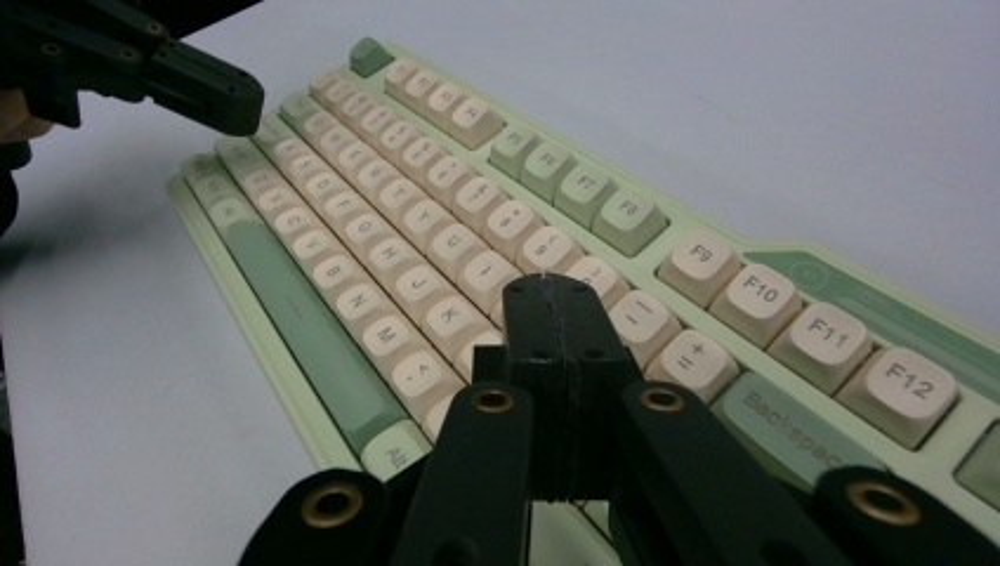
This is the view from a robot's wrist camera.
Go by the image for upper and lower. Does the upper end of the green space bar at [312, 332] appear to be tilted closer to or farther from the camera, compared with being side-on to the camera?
Farther from the camera.
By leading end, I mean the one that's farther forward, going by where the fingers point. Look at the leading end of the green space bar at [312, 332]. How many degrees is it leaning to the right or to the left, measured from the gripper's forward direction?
41 degrees to the left.
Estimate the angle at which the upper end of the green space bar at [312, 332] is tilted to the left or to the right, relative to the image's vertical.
34 degrees to the left.
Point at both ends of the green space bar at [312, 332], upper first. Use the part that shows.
[238, 221] and [382, 437]
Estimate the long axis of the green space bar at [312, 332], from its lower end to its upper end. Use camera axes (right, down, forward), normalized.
(-0.61, -0.55, 0.56)
